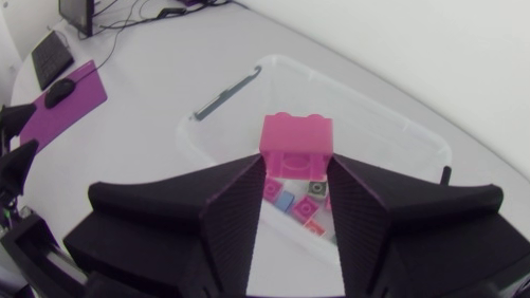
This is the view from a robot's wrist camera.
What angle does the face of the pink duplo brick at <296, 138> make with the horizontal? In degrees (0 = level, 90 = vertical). 11°
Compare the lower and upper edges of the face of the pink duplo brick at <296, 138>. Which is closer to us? lower
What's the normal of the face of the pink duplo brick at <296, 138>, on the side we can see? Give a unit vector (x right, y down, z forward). x=-0.10, y=-0.38, z=-0.92
